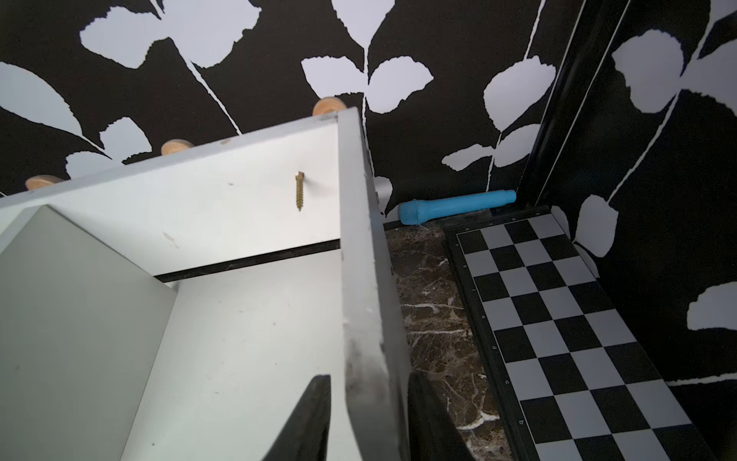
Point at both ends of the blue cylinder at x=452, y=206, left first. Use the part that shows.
x=397, y=216 and x=516, y=194
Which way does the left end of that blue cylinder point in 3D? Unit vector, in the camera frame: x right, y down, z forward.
(-0.98, 0.17, -0.06)
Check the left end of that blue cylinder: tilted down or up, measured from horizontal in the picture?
down
